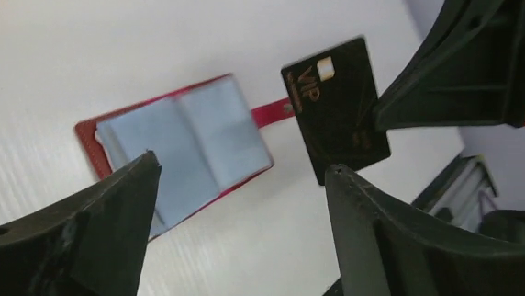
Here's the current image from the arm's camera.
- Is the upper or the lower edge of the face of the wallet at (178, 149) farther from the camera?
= the upper edge
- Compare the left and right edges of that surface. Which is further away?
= the right edge
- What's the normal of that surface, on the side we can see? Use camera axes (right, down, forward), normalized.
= [0.59, -0.25, -0.76]
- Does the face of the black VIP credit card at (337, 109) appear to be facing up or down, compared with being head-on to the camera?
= down
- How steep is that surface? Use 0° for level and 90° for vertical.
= 47°
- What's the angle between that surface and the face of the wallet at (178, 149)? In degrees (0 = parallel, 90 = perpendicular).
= 48°
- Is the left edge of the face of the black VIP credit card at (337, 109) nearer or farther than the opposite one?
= nearer
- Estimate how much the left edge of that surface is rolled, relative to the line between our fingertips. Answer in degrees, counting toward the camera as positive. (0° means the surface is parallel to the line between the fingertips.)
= 7
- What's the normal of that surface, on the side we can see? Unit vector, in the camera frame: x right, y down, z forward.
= [0.12, 0.38, -0.92]
